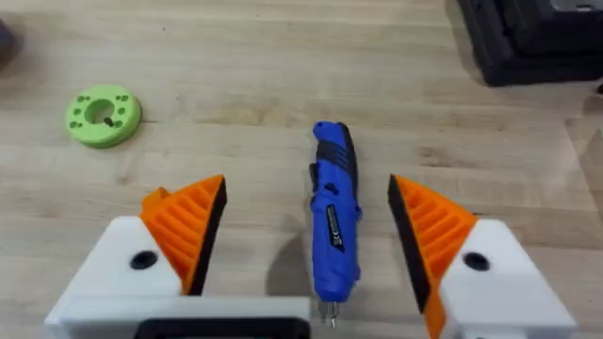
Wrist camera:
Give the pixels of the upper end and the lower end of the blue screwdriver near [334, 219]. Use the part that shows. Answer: [334, 121] and [335, 327]
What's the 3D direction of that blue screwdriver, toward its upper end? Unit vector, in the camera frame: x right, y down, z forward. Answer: (0.03, -0.92, 0.39)
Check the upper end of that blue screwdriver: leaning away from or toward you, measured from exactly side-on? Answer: Away from me.
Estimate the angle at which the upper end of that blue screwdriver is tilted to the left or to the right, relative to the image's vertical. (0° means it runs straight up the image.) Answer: 0°.
